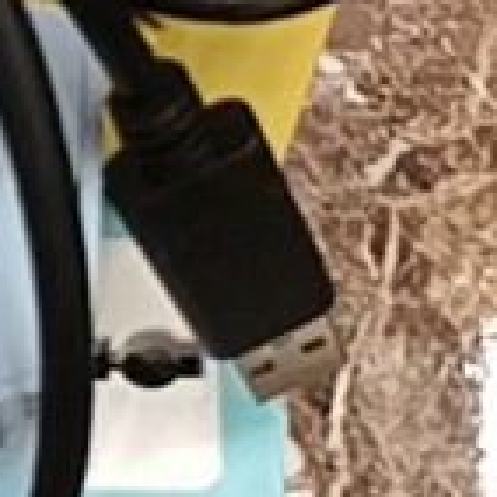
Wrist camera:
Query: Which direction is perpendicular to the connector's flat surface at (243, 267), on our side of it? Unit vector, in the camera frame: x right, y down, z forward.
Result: (0.29, 0.65, -0.70)
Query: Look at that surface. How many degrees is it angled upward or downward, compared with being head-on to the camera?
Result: 44° down
